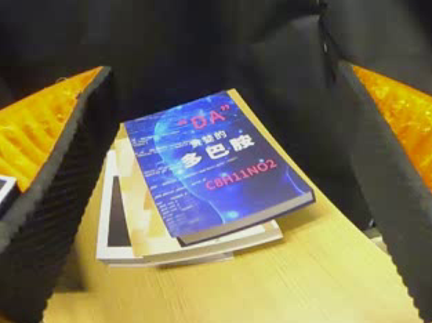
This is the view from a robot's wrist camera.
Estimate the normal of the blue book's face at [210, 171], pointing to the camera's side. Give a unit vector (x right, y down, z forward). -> x=-0.30, y=-0.59, z=-0.75
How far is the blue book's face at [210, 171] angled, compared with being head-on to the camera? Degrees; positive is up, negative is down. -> 37
